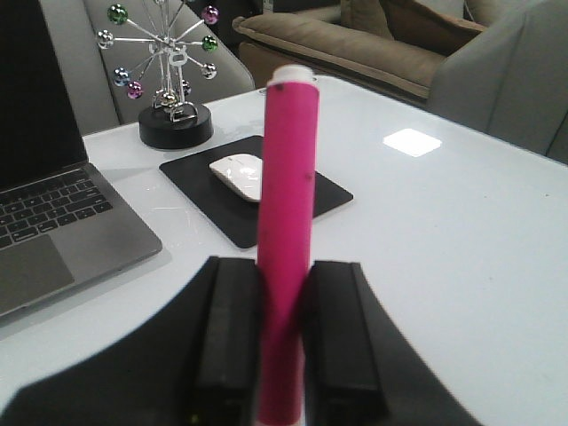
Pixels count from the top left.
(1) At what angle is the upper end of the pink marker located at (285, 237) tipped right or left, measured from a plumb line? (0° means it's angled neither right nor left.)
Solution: right by 1°
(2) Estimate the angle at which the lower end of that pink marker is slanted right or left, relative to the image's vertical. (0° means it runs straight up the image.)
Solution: left by 3°
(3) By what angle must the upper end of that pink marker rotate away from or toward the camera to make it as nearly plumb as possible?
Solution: turn it toward the camera by 34°
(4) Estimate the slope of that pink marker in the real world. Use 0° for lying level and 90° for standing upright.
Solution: 56°
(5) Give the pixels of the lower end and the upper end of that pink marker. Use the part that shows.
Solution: (277, 425) and (293, 65)
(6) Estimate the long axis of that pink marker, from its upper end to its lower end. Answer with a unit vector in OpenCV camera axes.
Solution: x=-0.05, y=1.00, z=0.06
